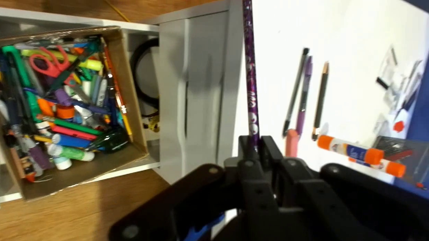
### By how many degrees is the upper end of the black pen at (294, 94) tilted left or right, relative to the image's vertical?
right by 14°

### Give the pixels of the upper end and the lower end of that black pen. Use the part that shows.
(306, 47) and (283, 137)

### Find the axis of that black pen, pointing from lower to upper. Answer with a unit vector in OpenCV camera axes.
(0.21, -0.97, -0.12)

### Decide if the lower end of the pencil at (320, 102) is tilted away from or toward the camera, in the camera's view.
away from the camera

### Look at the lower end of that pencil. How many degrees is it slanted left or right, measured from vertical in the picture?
left by 10°

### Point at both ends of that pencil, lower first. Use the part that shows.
(314, 140) and (327, 61)

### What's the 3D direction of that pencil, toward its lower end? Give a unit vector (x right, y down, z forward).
(-0.05, 0.97, 0.26)

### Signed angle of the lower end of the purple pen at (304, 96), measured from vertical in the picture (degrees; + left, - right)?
9

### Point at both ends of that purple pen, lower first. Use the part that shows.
(298, 135) and (310, 56)

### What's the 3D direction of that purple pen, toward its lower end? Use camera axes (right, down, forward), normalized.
(-0.06, 0.97, 0.23)

